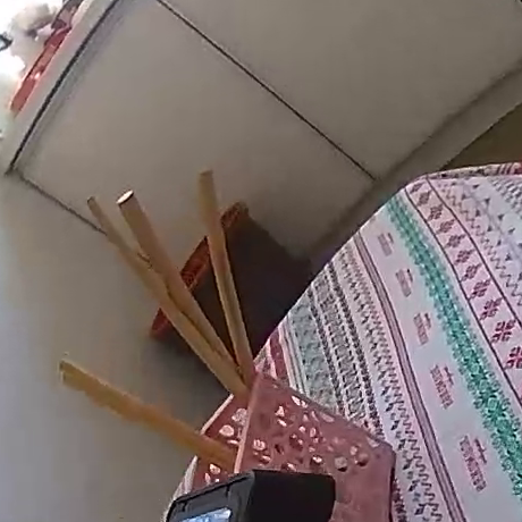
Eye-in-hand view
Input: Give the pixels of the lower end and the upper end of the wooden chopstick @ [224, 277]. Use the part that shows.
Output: [249, 383] and [206, 170]
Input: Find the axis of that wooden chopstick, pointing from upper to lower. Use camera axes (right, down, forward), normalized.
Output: (0.25, 0.96, 0.11)
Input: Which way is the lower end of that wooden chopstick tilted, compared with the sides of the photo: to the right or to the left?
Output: right
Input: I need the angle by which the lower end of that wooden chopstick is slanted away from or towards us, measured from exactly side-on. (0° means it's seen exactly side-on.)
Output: away by 7°
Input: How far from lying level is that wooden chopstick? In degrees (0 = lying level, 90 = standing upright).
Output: 49°
